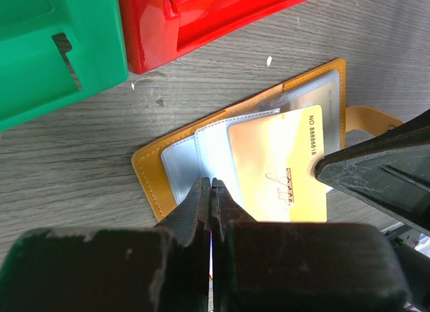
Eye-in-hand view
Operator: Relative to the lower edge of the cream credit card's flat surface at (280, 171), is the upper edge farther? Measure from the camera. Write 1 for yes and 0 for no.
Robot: 0
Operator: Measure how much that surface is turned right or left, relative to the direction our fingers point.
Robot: right by 12 degrees
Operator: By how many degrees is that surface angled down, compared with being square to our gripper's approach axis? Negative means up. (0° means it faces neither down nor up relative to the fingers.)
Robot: -32
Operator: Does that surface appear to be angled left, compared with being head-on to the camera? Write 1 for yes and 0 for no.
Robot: 0
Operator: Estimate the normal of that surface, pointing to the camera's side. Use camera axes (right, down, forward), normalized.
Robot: x=0.19, y=0.33, z=-0.93
